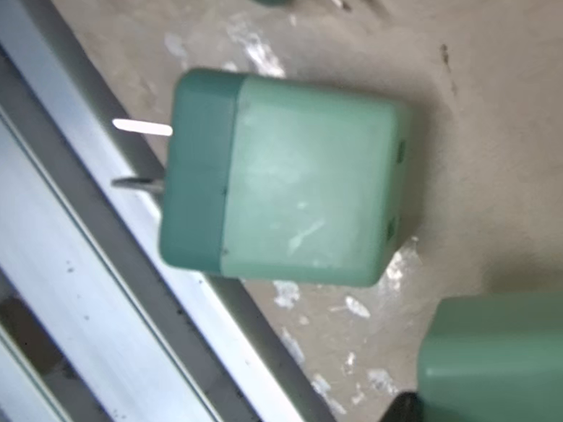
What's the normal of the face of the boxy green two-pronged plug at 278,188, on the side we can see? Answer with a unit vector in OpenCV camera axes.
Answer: x=-0.34, y=0.19, z=-0.92
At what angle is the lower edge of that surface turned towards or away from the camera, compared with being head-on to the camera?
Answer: away from the camera by 9 degrees
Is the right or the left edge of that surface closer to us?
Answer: the right edge
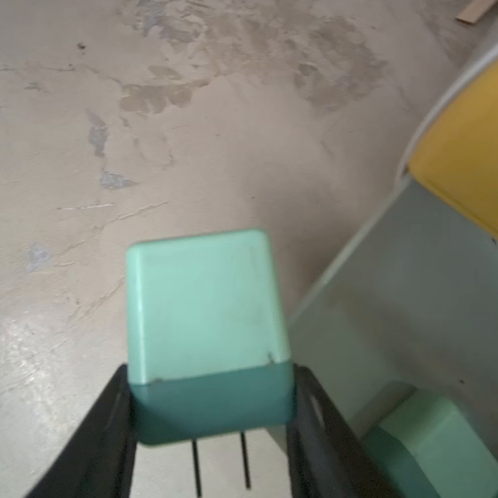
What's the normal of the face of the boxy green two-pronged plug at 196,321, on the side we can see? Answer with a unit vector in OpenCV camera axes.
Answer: x=0.16, y=-0.19, z=-0.97
